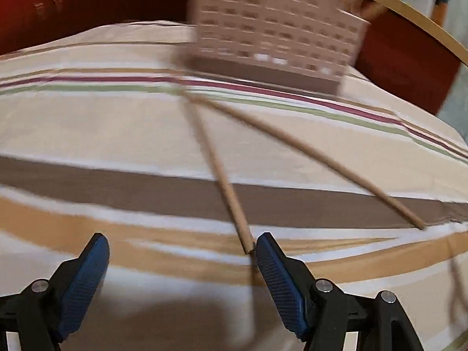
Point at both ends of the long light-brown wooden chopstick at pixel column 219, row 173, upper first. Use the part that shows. column 183, row 95 and column 252, row 252
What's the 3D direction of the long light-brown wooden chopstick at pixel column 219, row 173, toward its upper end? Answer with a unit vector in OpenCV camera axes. (-0.37, -0.75, 0.55)
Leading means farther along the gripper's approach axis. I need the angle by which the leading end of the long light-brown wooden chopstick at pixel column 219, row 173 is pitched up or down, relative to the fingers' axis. 35° up
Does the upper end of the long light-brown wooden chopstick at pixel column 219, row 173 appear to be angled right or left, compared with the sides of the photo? Left
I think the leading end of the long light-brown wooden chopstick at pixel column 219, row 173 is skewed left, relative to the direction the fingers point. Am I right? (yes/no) Yes
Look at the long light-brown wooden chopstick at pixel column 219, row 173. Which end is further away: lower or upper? Upper
